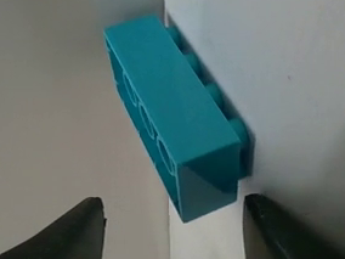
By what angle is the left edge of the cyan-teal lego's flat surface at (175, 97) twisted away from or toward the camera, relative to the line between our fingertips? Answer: 1 degree away from the camera
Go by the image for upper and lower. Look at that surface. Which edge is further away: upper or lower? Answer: the upper edge
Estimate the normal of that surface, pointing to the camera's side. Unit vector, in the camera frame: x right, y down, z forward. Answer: [-0.07, -0.63, -0.77]
